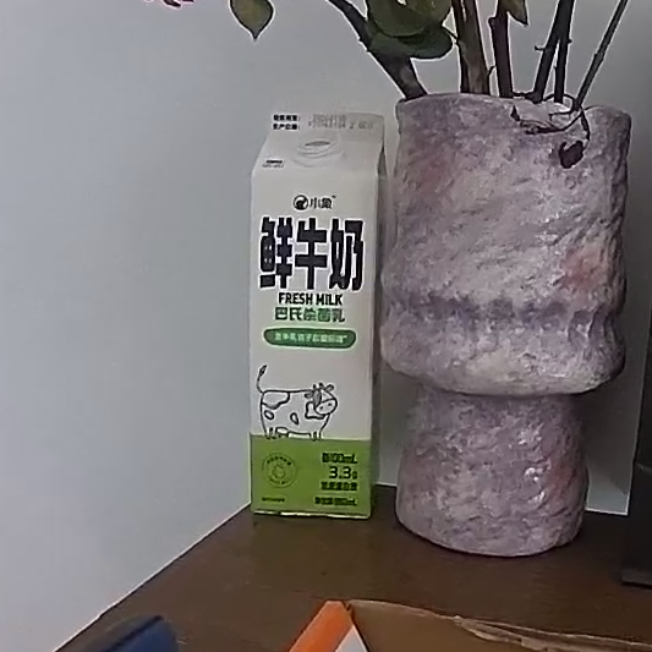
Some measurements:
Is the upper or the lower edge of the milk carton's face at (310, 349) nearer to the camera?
the upper edge
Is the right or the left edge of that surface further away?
the left edge
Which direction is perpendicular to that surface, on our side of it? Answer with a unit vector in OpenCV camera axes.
(-0.15, 0.15, -0.98)
